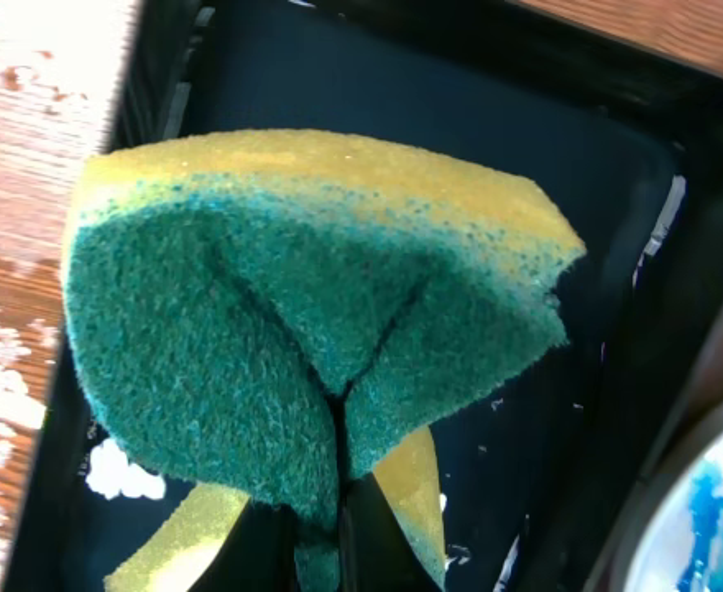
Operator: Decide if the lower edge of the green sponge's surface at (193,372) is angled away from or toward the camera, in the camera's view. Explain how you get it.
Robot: Normal (right, down, forward): [0.16, 0.26, -0.95]
Result: away from the camera
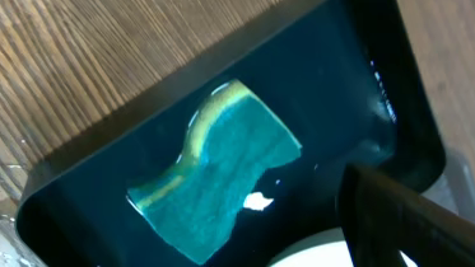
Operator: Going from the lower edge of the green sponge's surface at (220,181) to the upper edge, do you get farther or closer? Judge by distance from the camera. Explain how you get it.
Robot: Normal (right, down, forward): [0.41, 0.44, -0.80]
Result: closer
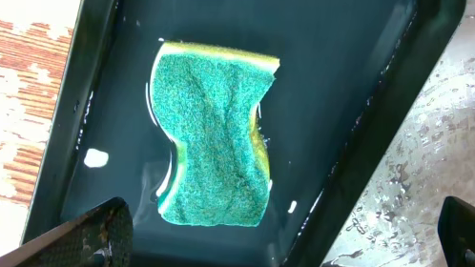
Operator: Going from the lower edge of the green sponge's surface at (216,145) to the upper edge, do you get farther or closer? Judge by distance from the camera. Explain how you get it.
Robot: Normal (right, down, forward): [0.11, 0.43, -0.90]
Result: closer
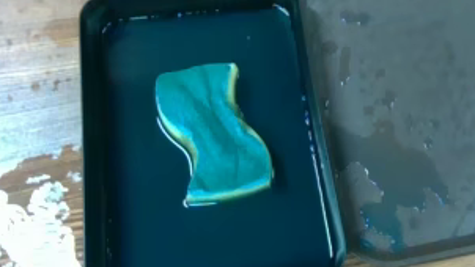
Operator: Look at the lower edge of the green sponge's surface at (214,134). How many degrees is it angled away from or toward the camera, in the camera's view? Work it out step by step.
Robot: Normal (right, down, forward): [-0.10, -0.32, -0.94]
Result: toward the camera by 19 degrees
